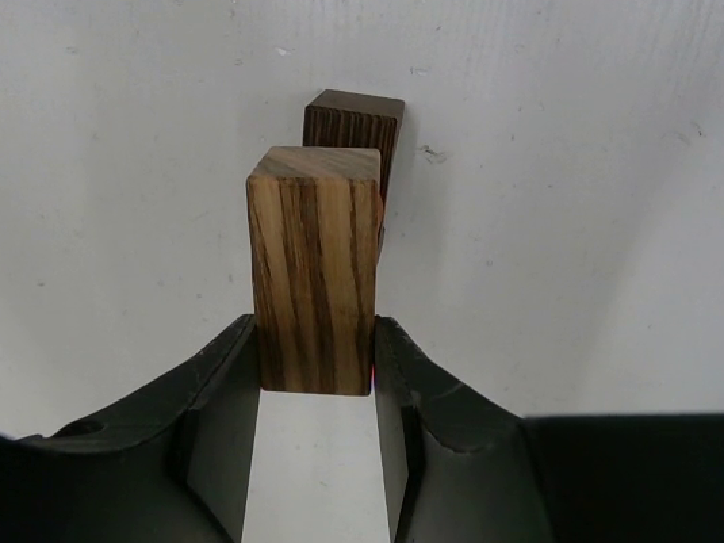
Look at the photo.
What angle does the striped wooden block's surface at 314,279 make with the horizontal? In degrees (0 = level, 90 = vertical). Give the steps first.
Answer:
Normal (right, down, forward): [-0.02, 0.45, -0.89]
Up: [-0.15, 0.48, -0.87]
Result: 7°
